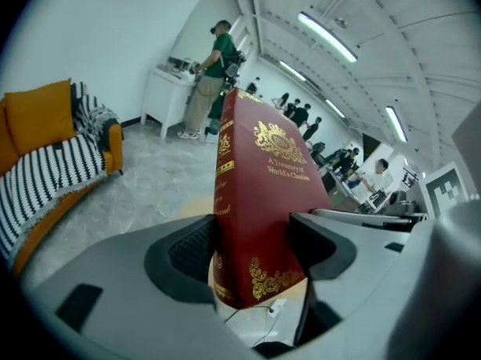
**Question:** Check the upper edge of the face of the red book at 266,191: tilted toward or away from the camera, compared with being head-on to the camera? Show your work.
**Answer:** Normal (right, down, forward): [0.50, -0.33, -0.80]
Result: away from the camera

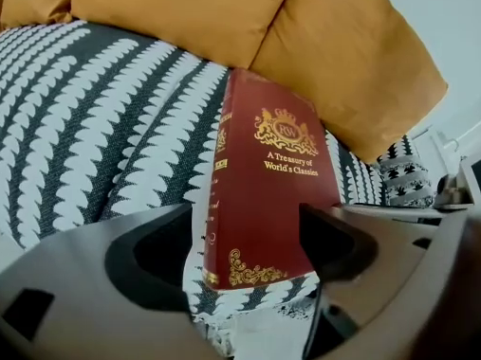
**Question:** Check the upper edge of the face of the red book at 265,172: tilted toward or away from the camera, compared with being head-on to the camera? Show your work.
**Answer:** Normal (right, down, forward): [0.36, -0.23, -0.91]
Result: away from the camera

